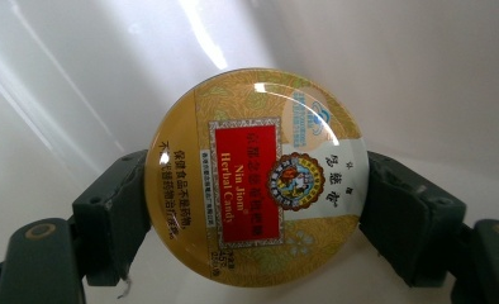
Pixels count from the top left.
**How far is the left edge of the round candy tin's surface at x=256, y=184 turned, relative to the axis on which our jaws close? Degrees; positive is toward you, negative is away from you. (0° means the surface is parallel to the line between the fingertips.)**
2

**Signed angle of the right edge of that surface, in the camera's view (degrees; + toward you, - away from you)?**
-8

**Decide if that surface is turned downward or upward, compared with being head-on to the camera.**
Down.

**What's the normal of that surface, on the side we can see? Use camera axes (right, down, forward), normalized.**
[0.11, 0.18, -0.98]

